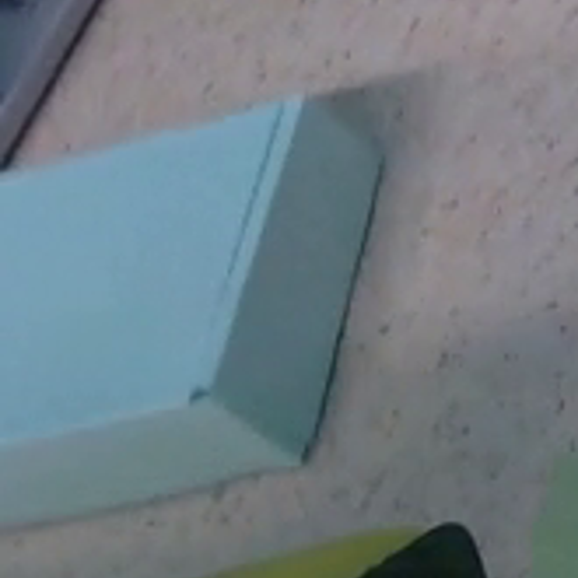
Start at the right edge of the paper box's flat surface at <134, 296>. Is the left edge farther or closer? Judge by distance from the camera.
Farther.
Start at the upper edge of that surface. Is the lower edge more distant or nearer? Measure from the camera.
Nearer.
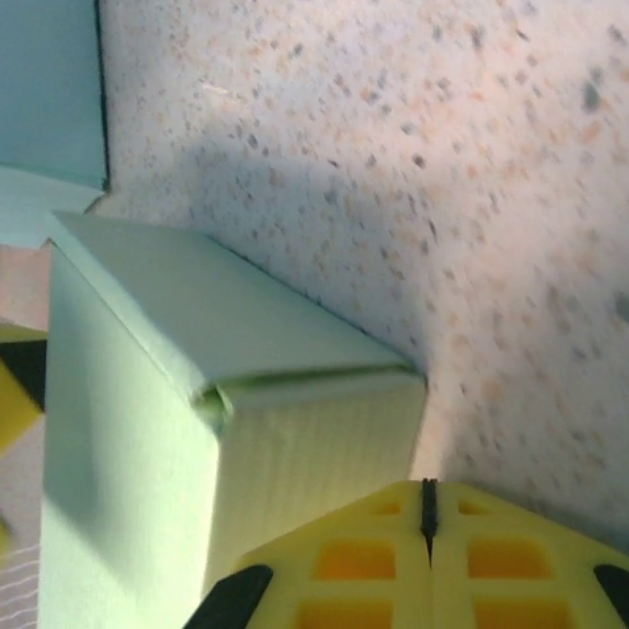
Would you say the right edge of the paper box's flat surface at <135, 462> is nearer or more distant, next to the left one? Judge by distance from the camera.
Nearer.
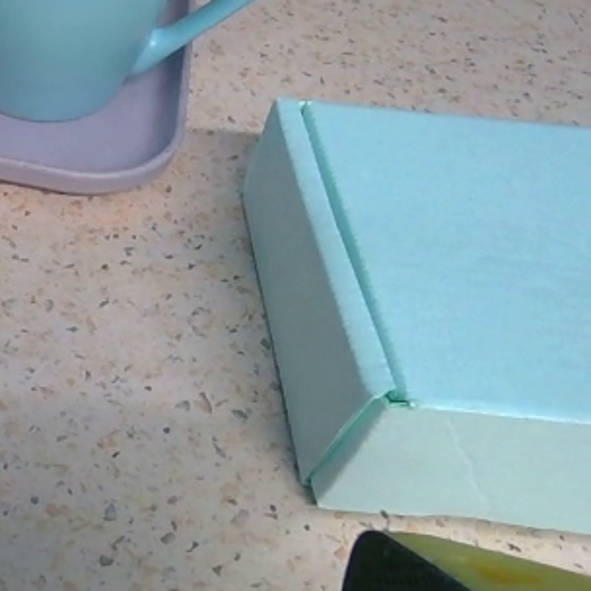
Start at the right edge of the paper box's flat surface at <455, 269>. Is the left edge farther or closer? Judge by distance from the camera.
Closer.
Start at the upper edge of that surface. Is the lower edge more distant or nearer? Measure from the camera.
Nearer.
